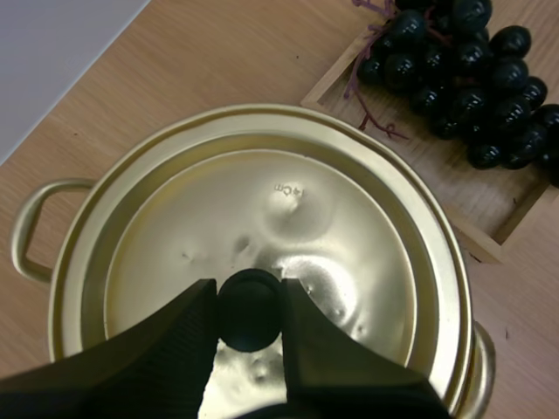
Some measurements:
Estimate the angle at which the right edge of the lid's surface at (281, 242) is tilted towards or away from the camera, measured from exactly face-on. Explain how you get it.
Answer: Normal (right, down, forward): x=-0.06, y=-0.07, z=-1.00
Result: 3° towards the camera.
